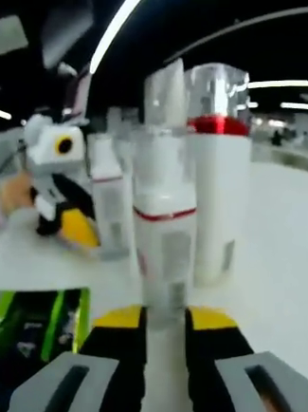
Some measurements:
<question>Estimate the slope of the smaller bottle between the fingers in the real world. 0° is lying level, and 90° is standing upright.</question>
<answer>87 degrees</answer>
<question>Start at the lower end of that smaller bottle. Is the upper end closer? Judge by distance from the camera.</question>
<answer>yep</answer>
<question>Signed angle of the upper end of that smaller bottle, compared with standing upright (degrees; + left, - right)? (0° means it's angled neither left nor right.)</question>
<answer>1</answer>
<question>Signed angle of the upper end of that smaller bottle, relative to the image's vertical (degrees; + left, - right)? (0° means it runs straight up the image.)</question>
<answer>2</answer>
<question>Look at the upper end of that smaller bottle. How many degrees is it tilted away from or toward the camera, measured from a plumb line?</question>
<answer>2 degrees away</answer>
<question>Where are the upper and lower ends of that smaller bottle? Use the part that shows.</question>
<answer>(161, 126) and (169, 326)</answer>
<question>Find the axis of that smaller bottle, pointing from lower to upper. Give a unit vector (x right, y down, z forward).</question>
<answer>[-0.05, -0.95, -0.31]</answer>
